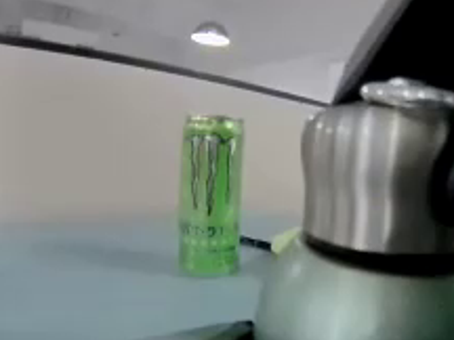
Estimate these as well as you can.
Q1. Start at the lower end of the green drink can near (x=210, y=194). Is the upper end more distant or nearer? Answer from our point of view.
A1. Nearer.

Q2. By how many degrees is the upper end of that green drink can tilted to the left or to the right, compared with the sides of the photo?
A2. Right by 2°.

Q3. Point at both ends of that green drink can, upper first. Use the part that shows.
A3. (x=215, y=115) and (x=209, y=274)

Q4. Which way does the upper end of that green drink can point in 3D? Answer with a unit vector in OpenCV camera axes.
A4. [0.06, -1.00, -0.08]

